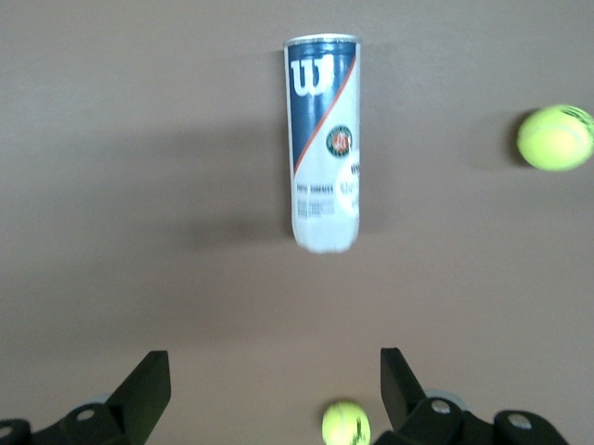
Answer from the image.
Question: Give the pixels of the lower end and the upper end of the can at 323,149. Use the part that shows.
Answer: 325,252 and 320,34

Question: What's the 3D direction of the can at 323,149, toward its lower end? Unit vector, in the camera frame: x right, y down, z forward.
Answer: [0.04, 0.95, 0.32]

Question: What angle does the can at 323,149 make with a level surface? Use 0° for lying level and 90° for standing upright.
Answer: 0 degrees

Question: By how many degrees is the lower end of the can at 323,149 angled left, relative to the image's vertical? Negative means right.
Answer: -1

